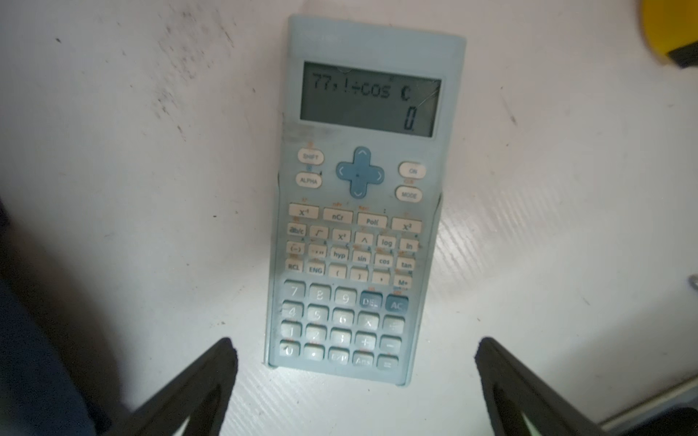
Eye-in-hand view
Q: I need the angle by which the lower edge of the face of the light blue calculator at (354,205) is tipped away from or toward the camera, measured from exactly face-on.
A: Away from the camera by 8 degrees
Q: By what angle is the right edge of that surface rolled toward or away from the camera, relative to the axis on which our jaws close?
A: Toward the camera by 2 degrees
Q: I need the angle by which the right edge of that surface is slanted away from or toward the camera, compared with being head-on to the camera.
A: Toward the camera by 2 degrees
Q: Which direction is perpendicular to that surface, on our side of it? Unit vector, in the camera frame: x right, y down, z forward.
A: [-0.06, 0.18, -0.98]
